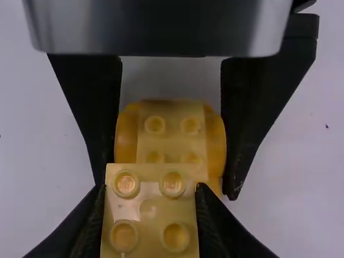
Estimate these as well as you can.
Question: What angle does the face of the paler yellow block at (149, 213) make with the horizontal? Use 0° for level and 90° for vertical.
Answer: 2 degrees.

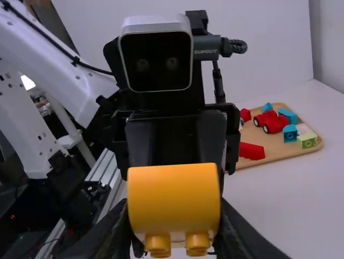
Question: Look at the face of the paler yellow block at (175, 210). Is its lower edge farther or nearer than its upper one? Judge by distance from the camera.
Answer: Farther.

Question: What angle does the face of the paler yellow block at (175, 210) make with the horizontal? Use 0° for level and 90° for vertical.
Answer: 79 degrees.

